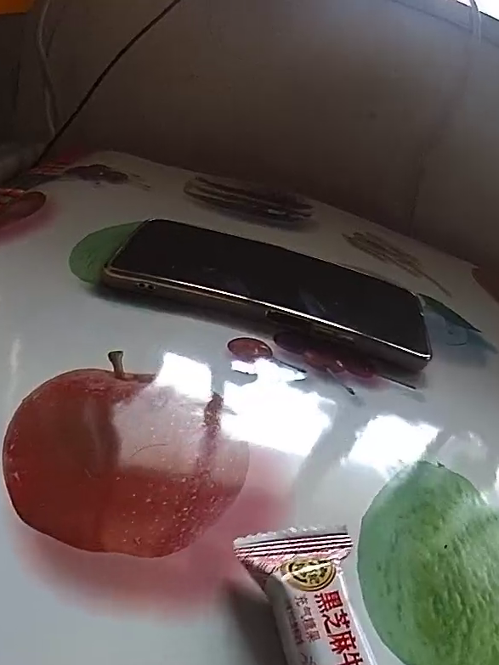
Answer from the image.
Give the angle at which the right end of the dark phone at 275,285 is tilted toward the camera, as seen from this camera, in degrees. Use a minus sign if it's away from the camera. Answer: 0
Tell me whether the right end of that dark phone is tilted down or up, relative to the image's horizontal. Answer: down
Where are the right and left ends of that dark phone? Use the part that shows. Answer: 435,344 and 110,245
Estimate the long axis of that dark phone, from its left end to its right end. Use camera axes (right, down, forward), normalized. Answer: x=0.95, y=0.30, z=-0.02
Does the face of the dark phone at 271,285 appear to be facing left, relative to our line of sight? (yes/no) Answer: no
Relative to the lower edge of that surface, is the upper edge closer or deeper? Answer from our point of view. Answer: deeper
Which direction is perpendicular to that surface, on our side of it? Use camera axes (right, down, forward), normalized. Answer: x=0.23, y=-0.79, z=-0.57
